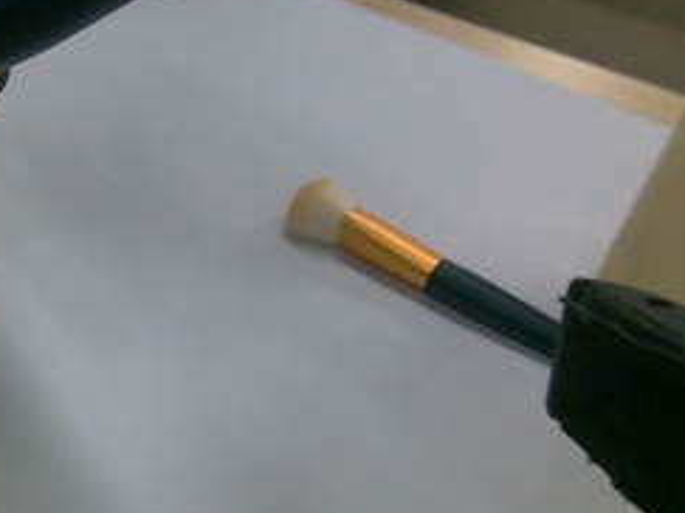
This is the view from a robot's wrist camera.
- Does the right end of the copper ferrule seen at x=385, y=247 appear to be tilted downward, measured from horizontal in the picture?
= yes
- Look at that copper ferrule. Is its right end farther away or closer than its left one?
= closer
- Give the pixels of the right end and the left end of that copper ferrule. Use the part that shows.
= x=431, y=273 and x=341, y=223
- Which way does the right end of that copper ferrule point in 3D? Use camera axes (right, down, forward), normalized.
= (0.81, 0.49, -0.33)
